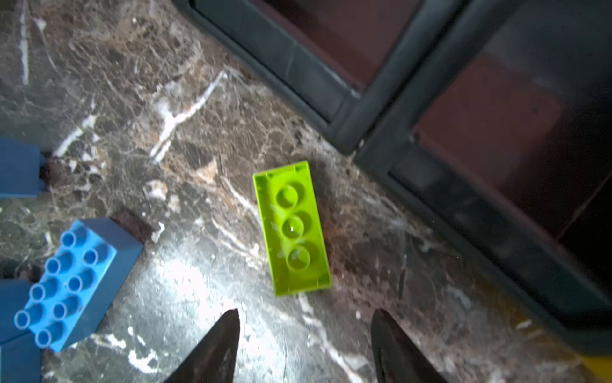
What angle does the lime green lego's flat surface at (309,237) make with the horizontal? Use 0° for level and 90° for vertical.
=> 1 deg
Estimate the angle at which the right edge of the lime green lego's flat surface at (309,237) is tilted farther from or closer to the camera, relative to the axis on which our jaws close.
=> 6 deg closer
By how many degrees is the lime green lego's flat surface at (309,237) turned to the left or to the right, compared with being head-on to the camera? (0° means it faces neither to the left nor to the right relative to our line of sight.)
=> 4 deg left
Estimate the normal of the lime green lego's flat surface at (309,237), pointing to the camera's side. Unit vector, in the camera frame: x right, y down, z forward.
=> x=-0.08, y=-0.08, z=-0.99
